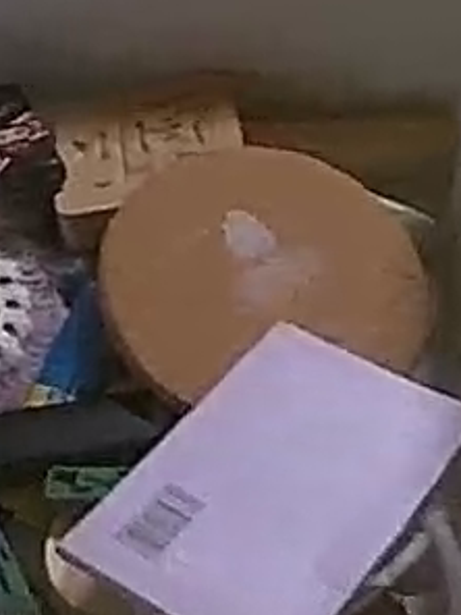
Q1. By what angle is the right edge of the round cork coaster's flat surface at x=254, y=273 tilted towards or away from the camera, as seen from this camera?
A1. away from the camera by 12°

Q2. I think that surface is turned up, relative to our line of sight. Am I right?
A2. yes

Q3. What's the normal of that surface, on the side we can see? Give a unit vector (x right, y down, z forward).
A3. x=0.17, y=-0.49, z=-0.85

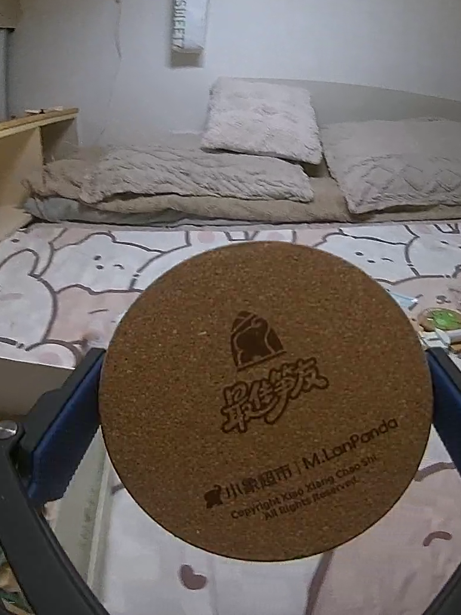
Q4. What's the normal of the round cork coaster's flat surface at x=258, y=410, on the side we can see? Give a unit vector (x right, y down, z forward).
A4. x=-0.07, y=-0.29, z=-0.95

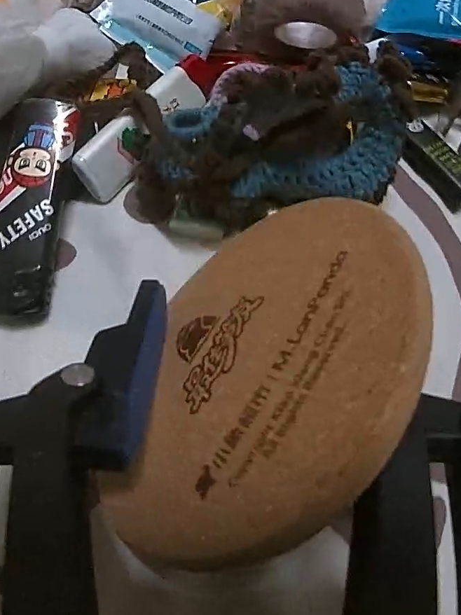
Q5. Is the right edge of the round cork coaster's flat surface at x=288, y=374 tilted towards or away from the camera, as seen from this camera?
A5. towards the camera

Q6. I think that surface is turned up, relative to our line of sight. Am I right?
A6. yes

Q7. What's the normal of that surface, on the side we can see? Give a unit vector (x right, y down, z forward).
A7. x=-0.48, y=-0.53, z=-0.70

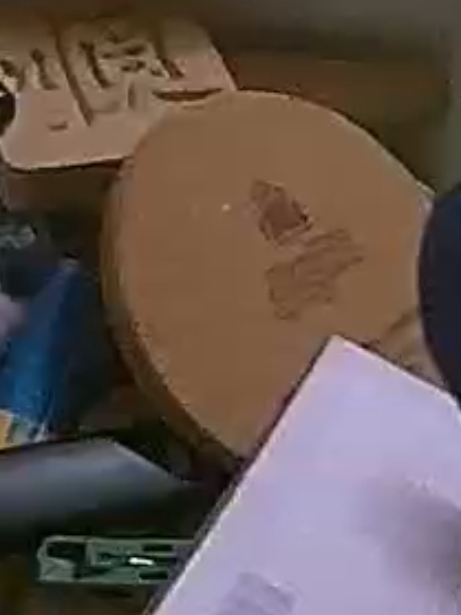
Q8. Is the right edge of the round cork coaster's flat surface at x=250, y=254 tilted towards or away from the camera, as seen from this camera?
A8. away from the camera

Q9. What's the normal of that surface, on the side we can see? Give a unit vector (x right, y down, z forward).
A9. x=0.49, y=-0.39, z=-0.78

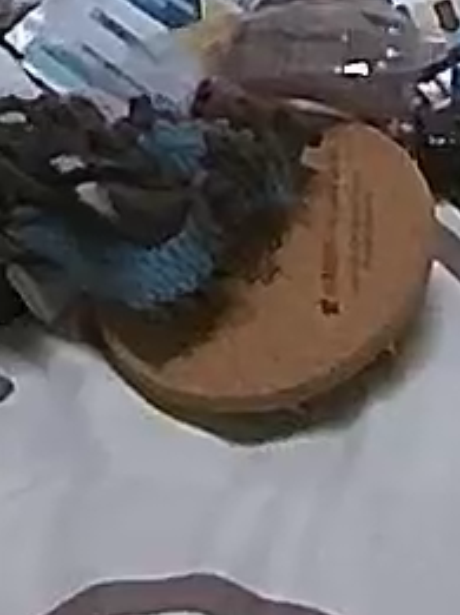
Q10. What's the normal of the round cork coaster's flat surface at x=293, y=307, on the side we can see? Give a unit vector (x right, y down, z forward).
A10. x=-0.34, y=-0.51, z=-0.79

